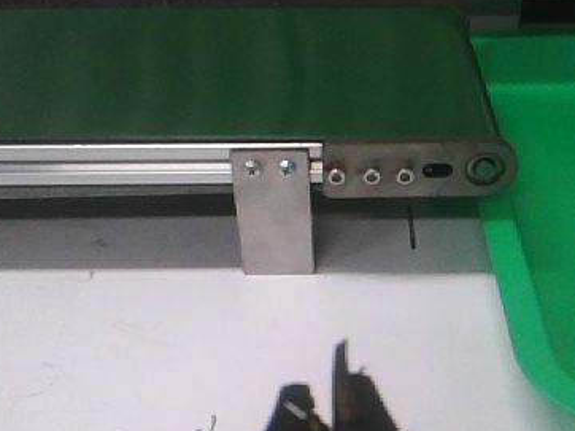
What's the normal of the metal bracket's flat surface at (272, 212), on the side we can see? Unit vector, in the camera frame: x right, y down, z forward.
(-0.05, 0.58, -0.81)
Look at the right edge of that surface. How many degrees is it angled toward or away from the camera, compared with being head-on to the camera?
4 degrees toward
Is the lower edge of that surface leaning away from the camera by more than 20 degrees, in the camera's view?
yep
